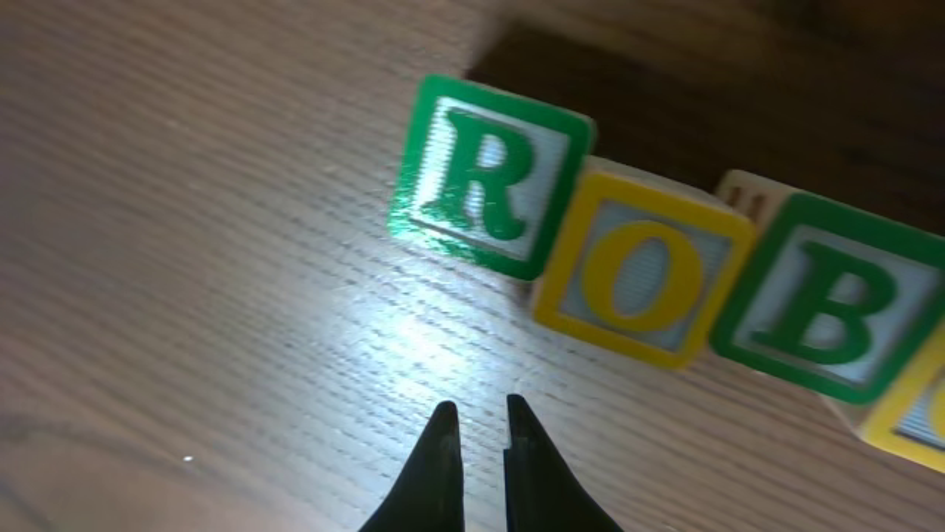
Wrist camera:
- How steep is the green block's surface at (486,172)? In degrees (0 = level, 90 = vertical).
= 0°
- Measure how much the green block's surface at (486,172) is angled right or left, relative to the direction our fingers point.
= left by 10°
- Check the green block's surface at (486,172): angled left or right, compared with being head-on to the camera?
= left
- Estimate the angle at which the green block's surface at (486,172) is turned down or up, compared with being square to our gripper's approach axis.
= up by 7°
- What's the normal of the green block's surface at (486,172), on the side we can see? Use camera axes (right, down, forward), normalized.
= (-0.17, 0.30, -0.94)
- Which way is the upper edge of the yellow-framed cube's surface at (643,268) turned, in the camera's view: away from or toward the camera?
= toward the camera
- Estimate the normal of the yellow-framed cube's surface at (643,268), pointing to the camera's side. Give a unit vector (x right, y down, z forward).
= (-0.17, 0.31, -0.93)
